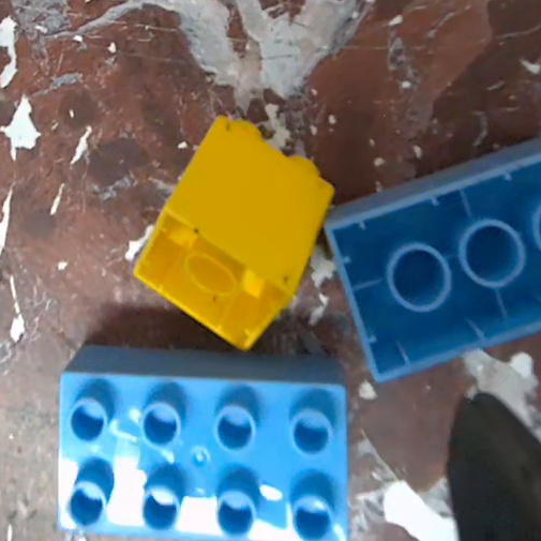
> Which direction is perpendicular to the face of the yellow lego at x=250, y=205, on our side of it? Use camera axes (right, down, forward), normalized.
[0.35, -0.39, -0.85]
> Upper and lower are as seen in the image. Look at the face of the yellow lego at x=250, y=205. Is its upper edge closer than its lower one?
no
